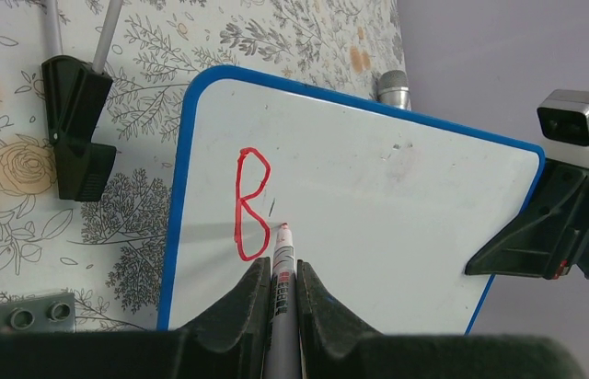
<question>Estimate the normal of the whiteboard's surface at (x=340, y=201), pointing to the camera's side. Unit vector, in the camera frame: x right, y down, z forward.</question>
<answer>x=0.44, y=0.33, z=-0.83</answer>
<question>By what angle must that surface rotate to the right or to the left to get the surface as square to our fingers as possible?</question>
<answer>Turn it left by 28 degrees.</answer>
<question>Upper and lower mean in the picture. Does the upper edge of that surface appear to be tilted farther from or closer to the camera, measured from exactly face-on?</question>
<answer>Closer.</answer>
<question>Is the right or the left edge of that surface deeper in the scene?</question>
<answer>Right.</answer>
